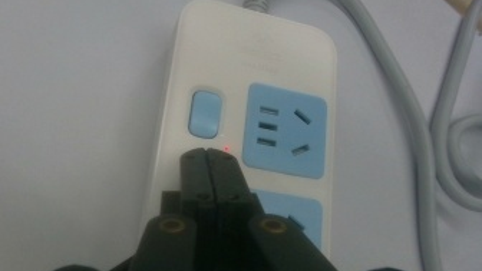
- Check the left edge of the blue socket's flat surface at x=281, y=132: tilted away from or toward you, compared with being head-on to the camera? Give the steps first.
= Normal (right, down, forward): [0.34, -0.25, -0.91]
Result: Toward me
